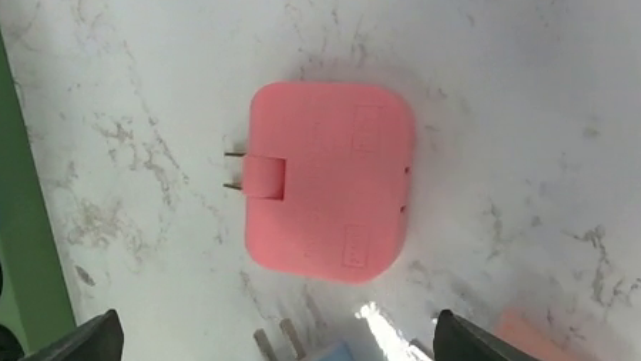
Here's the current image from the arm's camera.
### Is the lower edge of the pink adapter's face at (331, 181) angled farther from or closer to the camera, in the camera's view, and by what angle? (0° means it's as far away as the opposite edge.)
Farther from the camera by 5°.

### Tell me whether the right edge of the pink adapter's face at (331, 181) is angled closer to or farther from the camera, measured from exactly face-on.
Closer to the camera.

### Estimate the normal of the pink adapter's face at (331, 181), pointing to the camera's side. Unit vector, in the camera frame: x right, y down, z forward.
(-0.37, 0.08, -0.92)

